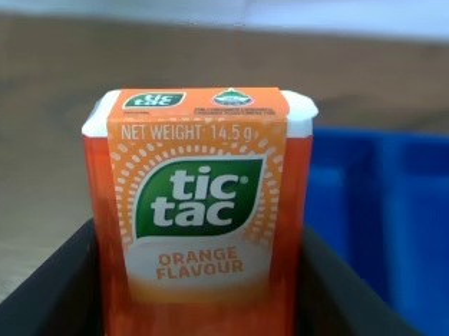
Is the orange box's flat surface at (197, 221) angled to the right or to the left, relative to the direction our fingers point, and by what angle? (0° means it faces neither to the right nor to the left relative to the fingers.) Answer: right by 4°
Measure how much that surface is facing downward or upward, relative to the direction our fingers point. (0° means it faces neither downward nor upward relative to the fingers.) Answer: up by 9°
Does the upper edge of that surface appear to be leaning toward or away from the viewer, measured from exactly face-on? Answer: toward
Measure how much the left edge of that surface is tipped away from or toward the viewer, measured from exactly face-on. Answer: toward by 2°
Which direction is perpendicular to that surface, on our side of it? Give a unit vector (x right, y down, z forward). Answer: [0.08, 0.47, -0.88]
